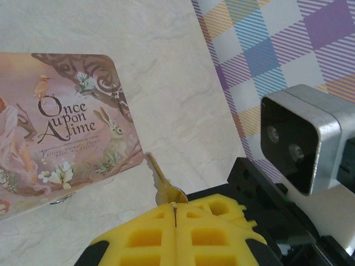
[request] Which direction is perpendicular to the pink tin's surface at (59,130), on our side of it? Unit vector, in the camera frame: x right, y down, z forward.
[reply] [0.66, -0.22, -0.72]
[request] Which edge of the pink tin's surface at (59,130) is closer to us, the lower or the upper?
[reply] lower
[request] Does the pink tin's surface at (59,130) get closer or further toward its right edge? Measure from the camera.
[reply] further
